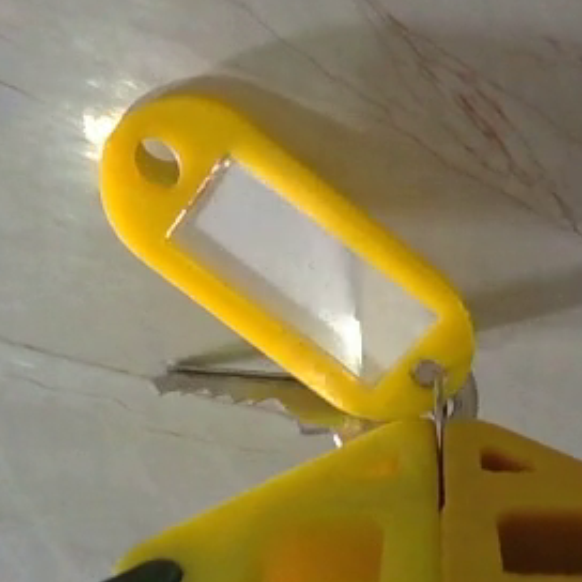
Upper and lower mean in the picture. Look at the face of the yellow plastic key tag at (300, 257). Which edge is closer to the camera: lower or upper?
upper
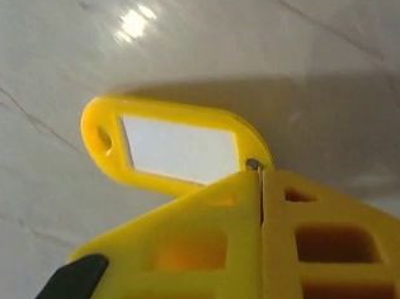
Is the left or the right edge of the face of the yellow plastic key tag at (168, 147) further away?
left
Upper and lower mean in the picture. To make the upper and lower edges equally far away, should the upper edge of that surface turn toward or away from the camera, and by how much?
turn it away from the camera by 33 degrees
